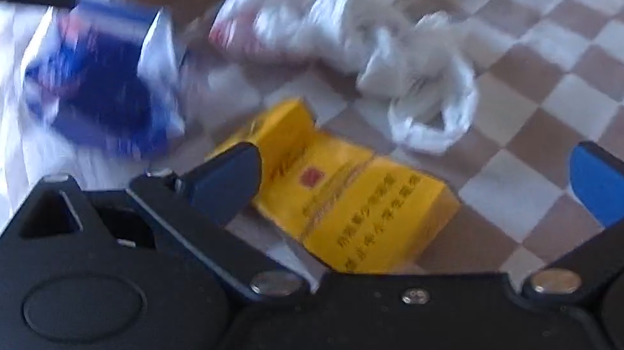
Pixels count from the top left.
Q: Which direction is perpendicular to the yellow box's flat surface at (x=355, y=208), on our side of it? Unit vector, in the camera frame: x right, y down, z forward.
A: (-0.29, -0.46, -0.84)
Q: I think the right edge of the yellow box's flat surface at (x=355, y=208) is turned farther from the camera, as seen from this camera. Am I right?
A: No.
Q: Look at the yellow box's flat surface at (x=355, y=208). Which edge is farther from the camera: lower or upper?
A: Upper.
